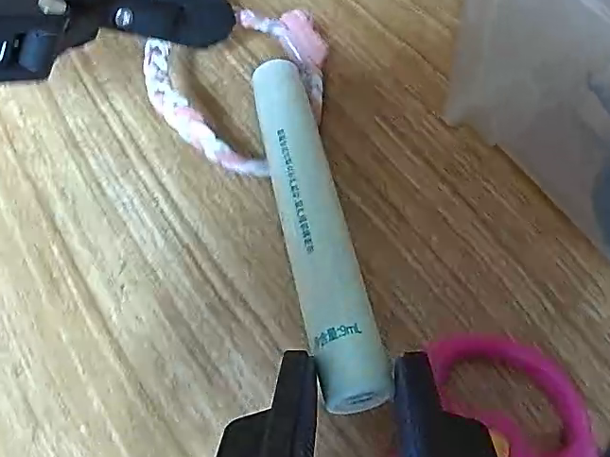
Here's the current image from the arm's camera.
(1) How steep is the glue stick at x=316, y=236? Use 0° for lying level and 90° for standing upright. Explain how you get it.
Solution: Ends: upper x=274, y=60; lower x=361, y=411
Axis, lower to upper (right, down, forward): (-0.19, -0.79, 0.58)
Up: (-0.06, -0.47, -0.88)
Result: 7 degrees
